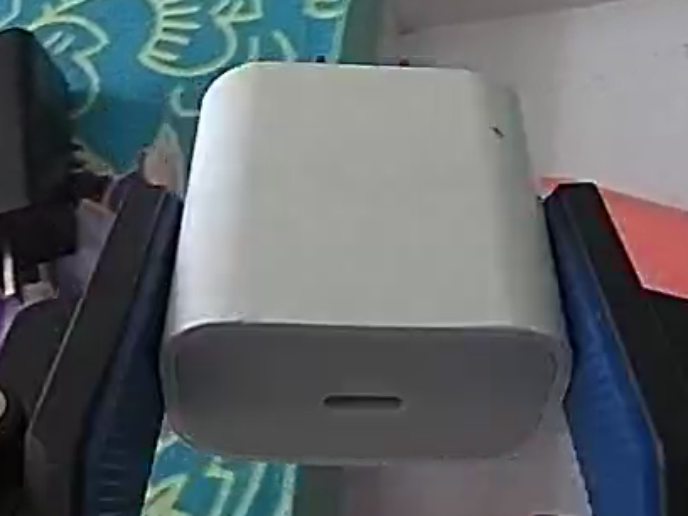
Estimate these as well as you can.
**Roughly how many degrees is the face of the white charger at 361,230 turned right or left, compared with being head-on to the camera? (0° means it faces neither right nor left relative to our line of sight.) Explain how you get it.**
Normal (right, down, forward): (-0.01, -0.54, -0.84)
Result: 1 degree right

